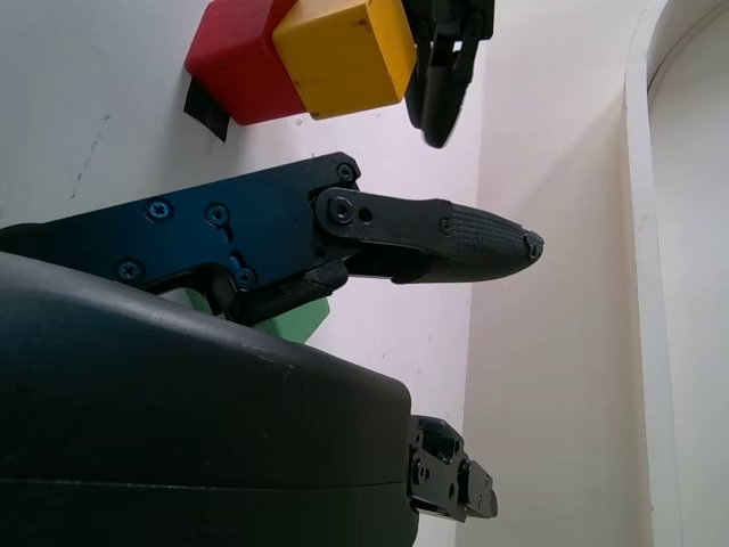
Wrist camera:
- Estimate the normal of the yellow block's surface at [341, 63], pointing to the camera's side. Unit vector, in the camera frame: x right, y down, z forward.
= [-0.18, 0.84, -0.51]
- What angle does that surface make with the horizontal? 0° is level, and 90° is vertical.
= 87 degrees
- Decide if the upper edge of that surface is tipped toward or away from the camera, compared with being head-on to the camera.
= toward
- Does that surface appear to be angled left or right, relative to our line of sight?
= left
